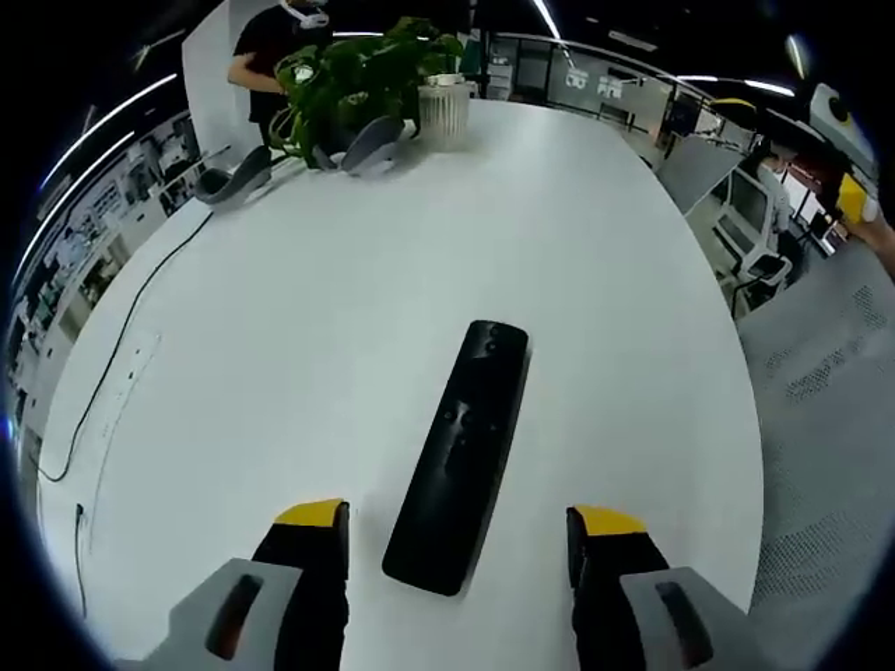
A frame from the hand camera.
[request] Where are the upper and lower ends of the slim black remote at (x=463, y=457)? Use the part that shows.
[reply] (x=501, y=322) and (x=421, y=589)
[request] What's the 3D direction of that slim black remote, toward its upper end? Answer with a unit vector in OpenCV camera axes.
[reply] x=0.30, y=-0.76, z=0.57
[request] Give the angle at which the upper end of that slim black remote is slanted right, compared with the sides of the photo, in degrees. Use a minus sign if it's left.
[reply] 17
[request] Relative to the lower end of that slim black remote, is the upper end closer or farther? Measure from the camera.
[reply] Farther.
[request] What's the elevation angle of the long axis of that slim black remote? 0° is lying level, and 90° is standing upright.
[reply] 0 deg.
